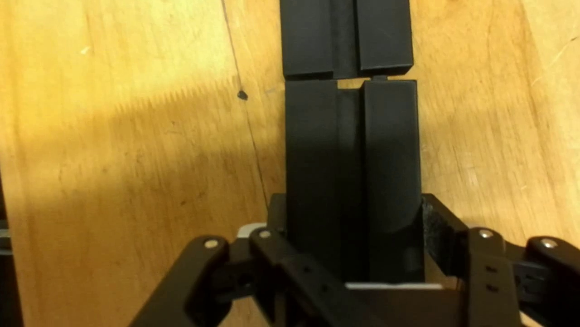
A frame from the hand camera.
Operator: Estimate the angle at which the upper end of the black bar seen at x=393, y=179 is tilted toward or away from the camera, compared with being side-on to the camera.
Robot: Away from the camera by 1 degree.
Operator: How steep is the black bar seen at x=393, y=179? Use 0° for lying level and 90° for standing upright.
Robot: 1 degree.
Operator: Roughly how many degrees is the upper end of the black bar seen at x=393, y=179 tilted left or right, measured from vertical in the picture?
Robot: Left by 1 degree.
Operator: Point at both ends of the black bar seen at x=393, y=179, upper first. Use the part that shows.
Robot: x=391, y=78 and x=394, y=283
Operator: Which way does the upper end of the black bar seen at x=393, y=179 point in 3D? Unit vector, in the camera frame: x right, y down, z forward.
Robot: x=0.00, y=-1.00, z=0.06
